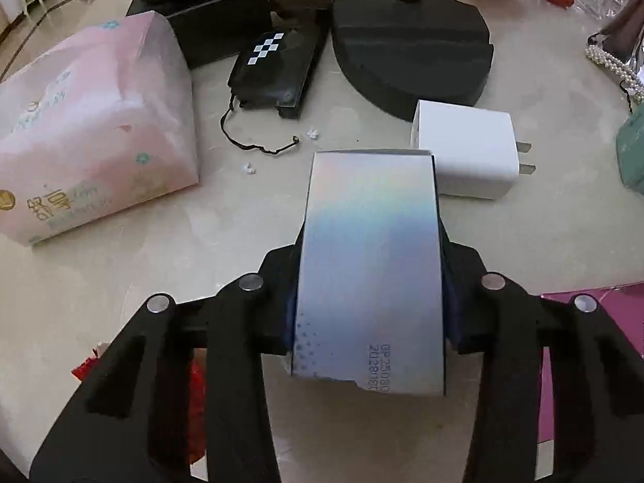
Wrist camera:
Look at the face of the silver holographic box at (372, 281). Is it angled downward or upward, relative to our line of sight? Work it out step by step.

Normal (right, down, forward): [-0.13, -0.35, -0.93]
Result: Upward.

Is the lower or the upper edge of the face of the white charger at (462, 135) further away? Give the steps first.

Normal (right, down, forward): [-0.09, -0.39, -0.92]
Result: The upper edge.

